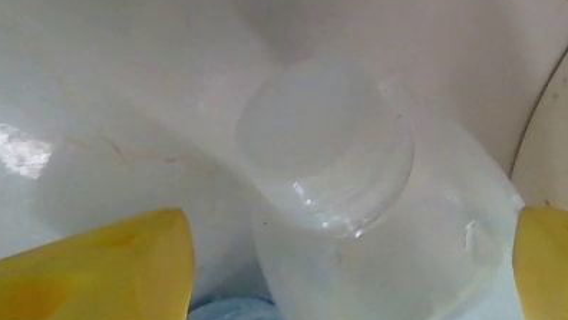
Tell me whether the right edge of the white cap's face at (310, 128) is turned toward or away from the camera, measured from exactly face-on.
Away
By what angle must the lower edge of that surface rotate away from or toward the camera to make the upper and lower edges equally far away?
Turn it 41 deg toward the camera
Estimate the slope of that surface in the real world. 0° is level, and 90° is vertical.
2 deg
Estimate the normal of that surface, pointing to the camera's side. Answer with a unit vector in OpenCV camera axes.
(0.36, 0.65, -0.68)
